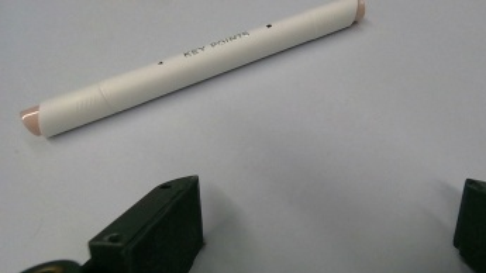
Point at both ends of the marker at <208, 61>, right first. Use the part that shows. <365, 5> and <26, 127>
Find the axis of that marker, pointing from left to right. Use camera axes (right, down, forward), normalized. x=0.91, y=-0.40, z=0.10
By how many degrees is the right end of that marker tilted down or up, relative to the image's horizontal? Up by 20°
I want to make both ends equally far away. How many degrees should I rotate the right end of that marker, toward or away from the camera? Turn it toward the camera by 7°
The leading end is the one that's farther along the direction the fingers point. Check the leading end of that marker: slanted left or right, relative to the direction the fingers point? Right
